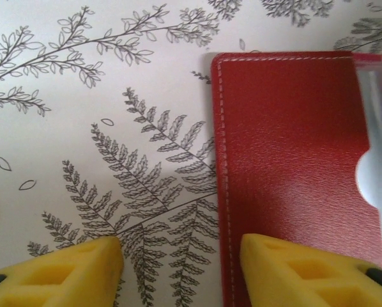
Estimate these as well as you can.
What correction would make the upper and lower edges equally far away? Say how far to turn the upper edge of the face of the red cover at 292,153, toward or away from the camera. Turn it toward the camera by 6°.
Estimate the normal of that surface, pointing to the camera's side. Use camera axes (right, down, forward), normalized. x=0.07, y=-0.10, z=-0.99
